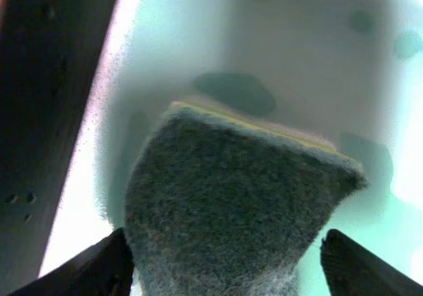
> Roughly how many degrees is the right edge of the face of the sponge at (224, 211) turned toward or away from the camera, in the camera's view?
4 degrees away
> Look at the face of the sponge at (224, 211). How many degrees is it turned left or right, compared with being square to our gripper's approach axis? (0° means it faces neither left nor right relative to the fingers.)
5 degrees right
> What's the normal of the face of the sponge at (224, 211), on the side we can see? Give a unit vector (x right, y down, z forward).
[0.02, 0.06, -1.00]
